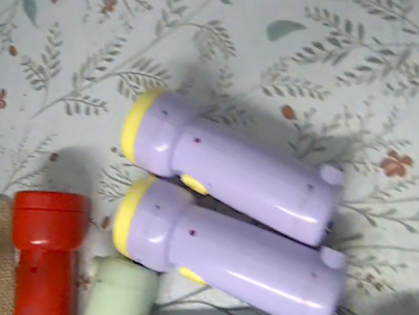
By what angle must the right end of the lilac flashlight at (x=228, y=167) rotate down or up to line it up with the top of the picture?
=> Turn it 28 degrees up
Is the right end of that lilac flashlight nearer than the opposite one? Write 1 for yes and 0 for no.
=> 1
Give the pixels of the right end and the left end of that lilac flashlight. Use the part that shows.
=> (x=330, y=222) and (x=128, y=114)
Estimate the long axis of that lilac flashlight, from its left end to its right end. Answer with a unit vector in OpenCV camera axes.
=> x=0.84, y=0.42, z=-0.33
